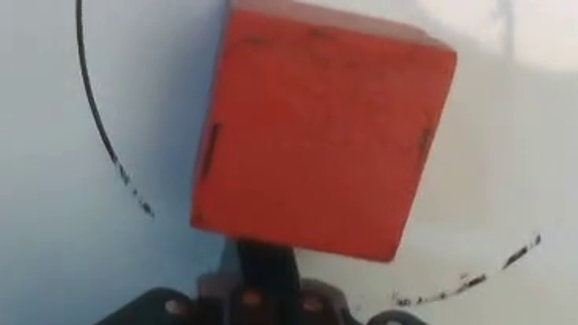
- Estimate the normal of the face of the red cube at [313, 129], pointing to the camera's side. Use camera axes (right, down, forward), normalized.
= x=0.04, y=0.23, z=-0.97
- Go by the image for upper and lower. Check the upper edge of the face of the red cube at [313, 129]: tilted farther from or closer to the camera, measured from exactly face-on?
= Closer to the camera.
